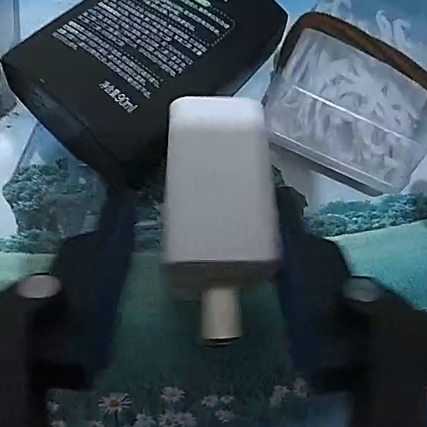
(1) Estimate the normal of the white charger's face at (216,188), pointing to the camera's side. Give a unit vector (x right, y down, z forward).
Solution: x=0.06, y=-0.41, z=-0.91
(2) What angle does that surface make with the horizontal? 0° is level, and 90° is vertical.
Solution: 5°
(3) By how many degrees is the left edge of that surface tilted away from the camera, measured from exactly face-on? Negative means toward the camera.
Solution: -5
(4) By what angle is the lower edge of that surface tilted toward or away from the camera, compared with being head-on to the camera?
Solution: toward by 27°
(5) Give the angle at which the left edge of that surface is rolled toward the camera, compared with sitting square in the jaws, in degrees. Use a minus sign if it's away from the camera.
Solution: 1
